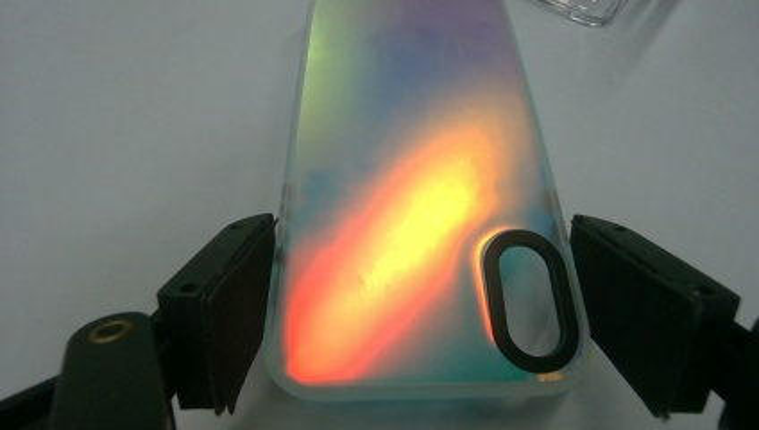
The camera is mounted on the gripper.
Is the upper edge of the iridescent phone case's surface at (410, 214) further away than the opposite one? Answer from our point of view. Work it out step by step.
Normal (right, down, forward): (-0.02, -0.49, -0.87)
Result: yes
